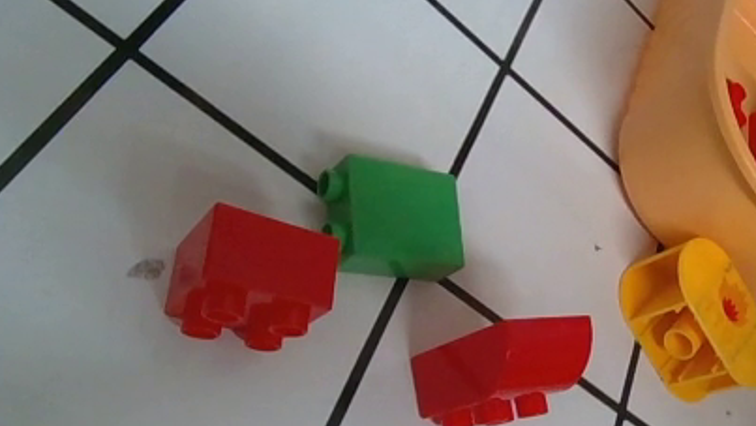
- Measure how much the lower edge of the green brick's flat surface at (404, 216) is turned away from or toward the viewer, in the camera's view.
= Toward by 24 degrees
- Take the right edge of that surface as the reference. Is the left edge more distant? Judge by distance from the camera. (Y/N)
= N
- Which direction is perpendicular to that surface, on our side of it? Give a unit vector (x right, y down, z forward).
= x=0.47, y=-0.36, z=-0.81
